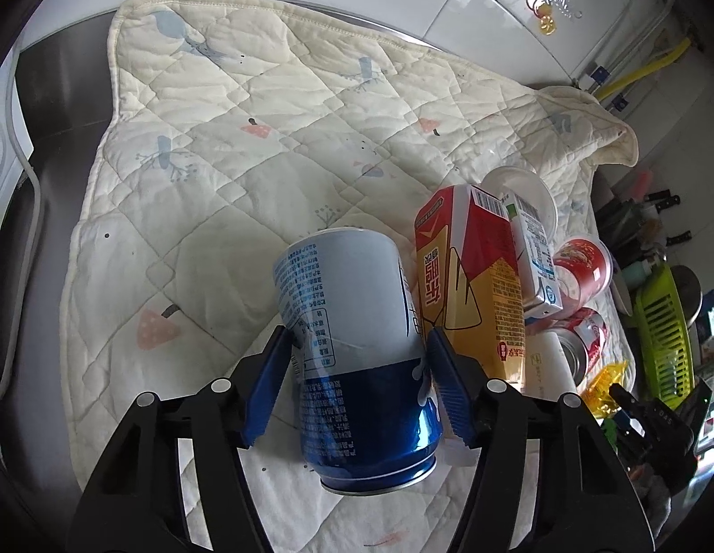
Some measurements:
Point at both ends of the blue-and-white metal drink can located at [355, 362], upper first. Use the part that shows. [333, 228] and [381, 493]
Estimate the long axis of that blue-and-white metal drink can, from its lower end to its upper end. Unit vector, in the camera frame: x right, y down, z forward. [-0.17, -0.94, 0.31]
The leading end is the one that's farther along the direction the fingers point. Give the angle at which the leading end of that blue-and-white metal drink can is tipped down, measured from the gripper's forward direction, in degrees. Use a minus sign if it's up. -53
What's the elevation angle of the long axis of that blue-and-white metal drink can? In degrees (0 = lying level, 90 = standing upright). 5°
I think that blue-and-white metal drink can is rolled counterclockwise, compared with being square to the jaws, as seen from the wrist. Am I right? Yes
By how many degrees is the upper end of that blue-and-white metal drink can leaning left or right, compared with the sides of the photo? 10° left
